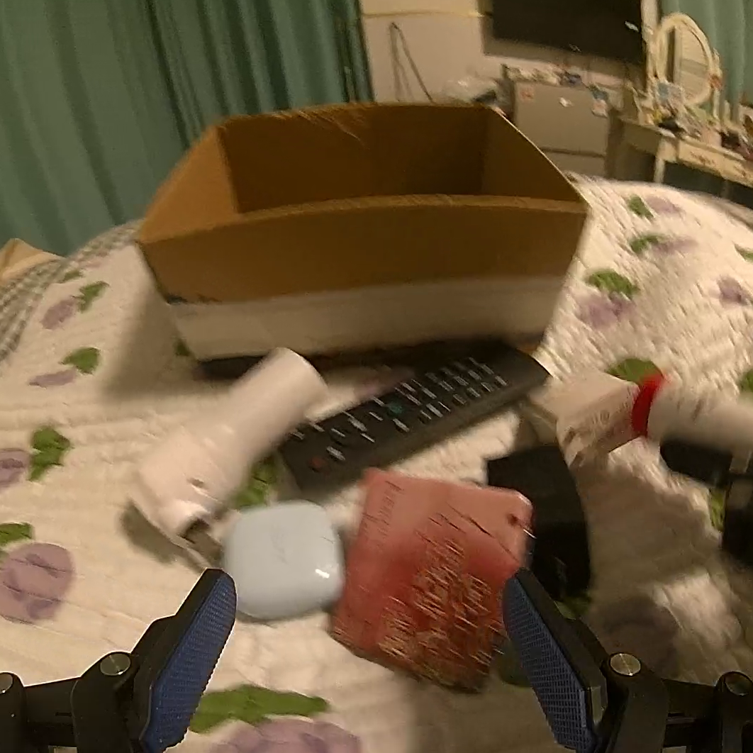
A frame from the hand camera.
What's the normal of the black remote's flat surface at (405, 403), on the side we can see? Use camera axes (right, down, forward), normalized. x=-0.06, y=-0.77, z=-0.63
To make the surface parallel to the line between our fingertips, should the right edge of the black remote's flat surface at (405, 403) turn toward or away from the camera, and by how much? turn it away from the camera by 5°
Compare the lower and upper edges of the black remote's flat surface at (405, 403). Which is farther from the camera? the upper edge
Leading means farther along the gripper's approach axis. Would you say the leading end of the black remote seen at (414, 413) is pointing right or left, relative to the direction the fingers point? right
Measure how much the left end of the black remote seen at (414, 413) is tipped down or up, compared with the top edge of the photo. down by 25°
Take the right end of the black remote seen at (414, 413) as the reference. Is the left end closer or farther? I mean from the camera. closer
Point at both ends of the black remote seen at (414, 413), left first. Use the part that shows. (289, 473) and (539, 355)
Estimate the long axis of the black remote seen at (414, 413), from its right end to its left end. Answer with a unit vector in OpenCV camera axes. x=-0.86, y=0.37, z=-0.36
